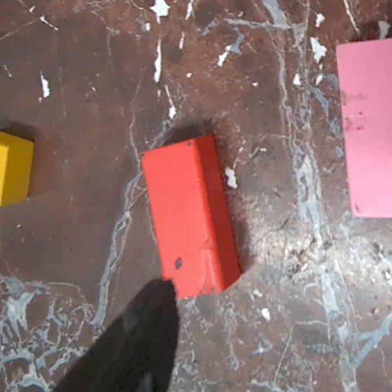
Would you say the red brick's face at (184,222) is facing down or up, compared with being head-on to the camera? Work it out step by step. Normal (right, down, forward): [-0.56, 0.25, -0.79]
Result: down
